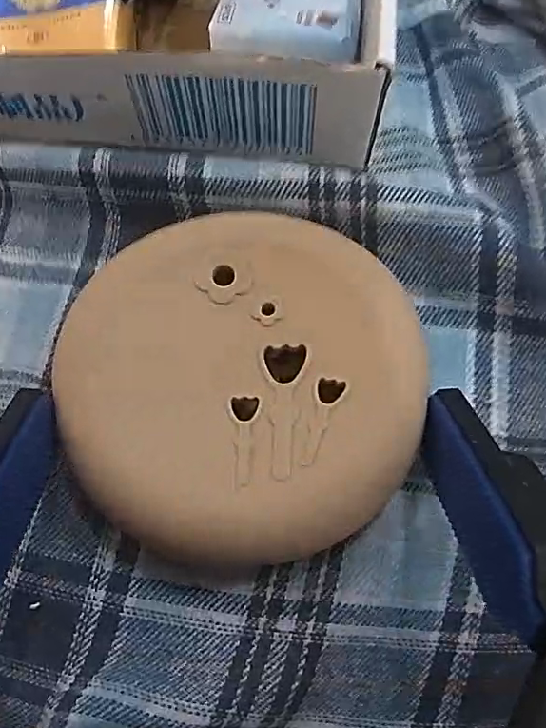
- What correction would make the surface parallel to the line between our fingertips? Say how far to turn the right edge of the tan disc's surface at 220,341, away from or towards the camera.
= turn it away from the camera by 4 degrees
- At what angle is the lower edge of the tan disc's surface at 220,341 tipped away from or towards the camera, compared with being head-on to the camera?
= towards by 26 degrees
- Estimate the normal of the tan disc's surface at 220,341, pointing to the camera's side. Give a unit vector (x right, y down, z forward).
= x=-0.02, y=-0.40, z=-0.92
